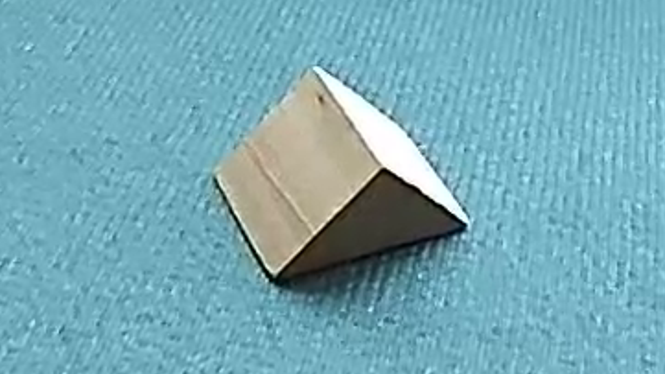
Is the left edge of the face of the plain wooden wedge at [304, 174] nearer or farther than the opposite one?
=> Farther.
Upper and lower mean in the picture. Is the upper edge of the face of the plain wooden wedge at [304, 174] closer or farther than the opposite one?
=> Farther.
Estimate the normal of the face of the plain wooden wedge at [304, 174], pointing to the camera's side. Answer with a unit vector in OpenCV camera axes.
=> [-0.60, -0.38, -0.71]
